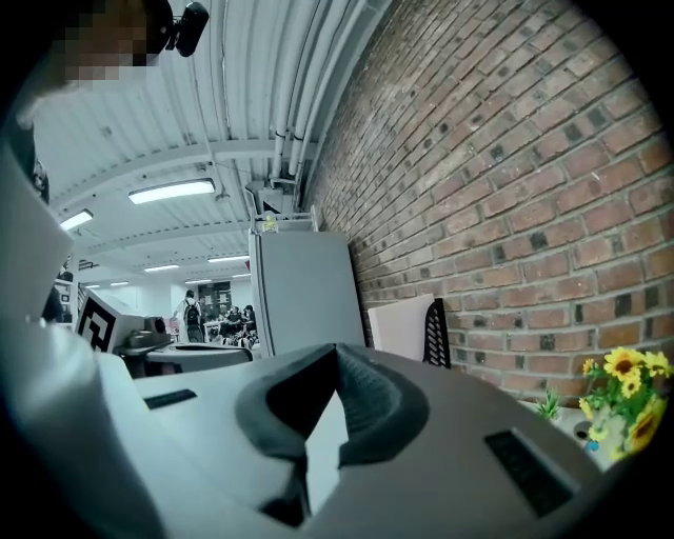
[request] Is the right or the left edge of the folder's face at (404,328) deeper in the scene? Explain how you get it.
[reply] Normal (right, down, forward): [0.23, -0.29, -0.93]
Result: The right edge
